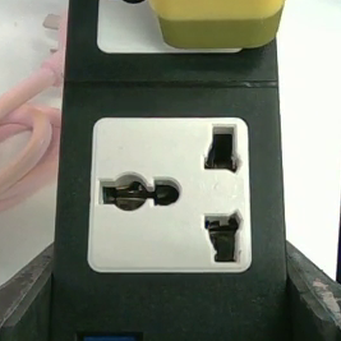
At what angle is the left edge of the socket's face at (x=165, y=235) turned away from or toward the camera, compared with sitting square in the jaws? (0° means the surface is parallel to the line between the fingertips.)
0°.
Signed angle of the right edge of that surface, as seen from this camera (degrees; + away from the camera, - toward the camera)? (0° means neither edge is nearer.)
-2
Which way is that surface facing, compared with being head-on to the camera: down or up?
Up.
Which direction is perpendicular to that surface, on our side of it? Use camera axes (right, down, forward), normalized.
(-0.03, -0.26, -0.97)
